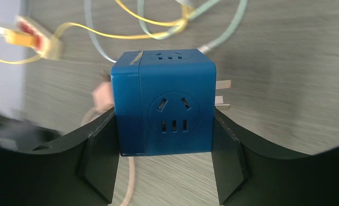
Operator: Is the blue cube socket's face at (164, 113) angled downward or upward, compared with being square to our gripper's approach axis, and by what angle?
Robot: 34 degrees upward
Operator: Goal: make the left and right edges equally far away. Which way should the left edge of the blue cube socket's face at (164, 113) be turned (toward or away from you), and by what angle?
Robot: turn it 1 degree away from me
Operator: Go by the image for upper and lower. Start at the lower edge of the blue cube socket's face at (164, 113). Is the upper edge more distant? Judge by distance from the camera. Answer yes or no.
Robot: no
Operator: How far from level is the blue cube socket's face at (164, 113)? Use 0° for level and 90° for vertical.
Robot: 46 degrees
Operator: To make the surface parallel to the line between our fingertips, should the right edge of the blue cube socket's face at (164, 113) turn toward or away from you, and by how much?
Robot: turn it 2 degrees toward me
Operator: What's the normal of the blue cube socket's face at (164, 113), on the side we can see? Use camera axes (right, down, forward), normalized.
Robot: x=0.04, y=0.36, z=-0.93
